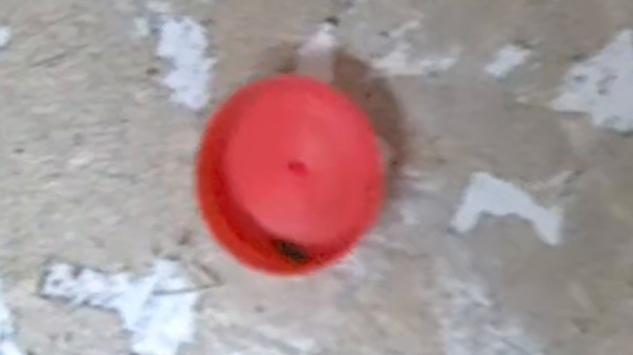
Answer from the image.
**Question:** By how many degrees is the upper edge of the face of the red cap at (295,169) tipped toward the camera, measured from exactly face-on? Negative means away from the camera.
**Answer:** 4

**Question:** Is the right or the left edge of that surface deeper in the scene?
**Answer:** left

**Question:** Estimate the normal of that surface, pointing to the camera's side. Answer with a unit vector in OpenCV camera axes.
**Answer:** (-0.16, 0.08, -0.98)

